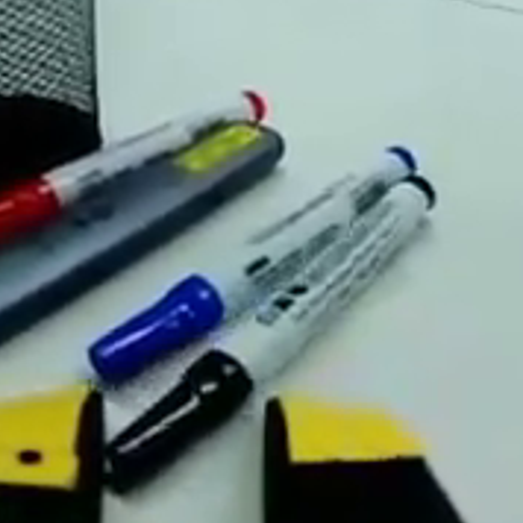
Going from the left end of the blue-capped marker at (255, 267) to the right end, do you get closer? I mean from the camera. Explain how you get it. Ends: right (409, 152); left (94, 373)
Axis, left to right (right, down, forward): x=0.65, y=-0.46, z=0.60
Result: no
